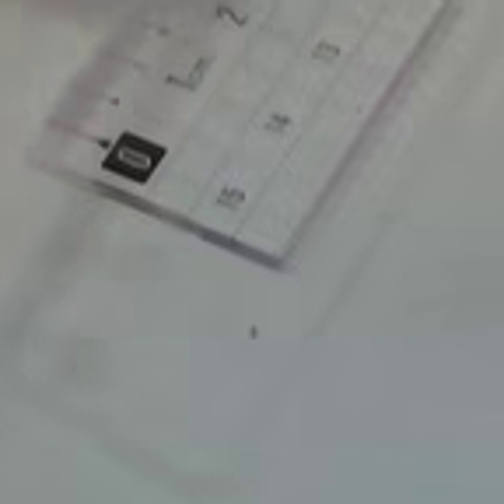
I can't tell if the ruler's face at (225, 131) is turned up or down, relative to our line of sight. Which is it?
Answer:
Up
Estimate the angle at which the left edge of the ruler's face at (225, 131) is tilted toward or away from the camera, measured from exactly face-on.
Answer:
6° toward
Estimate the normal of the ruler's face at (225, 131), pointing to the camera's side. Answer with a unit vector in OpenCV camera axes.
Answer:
x=0.10, y=-0.49, z=-0.87
